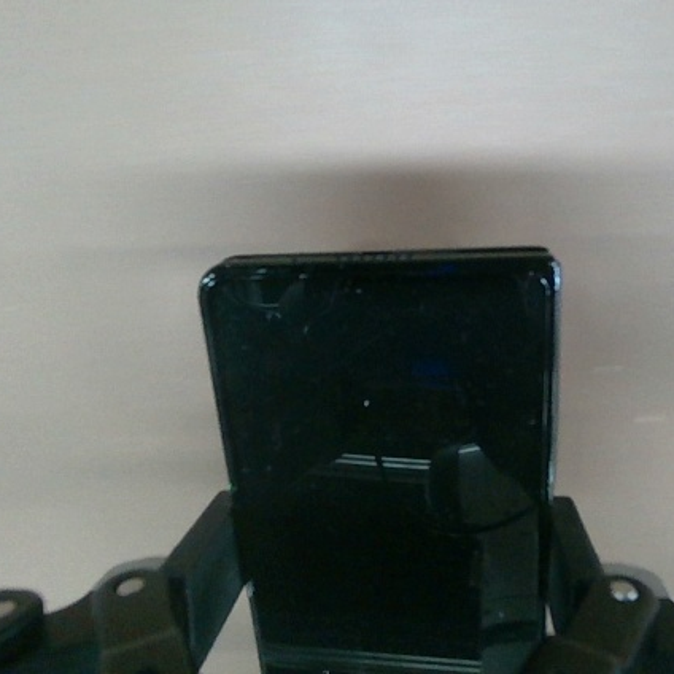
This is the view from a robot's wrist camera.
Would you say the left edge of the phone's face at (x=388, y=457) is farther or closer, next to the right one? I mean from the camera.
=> farther
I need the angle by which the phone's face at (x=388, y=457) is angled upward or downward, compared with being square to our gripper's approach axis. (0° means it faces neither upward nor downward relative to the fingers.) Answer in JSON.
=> {"direction": "down", "degrees": 8}
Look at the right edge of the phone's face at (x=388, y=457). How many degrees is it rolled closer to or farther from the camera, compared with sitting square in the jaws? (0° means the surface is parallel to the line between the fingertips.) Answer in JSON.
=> {"direction": "closer", "degrees": 5}
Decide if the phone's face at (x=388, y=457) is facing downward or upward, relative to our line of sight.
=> down
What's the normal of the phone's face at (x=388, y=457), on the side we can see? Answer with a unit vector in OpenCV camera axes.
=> (-0.23, 0.32, -0.92)
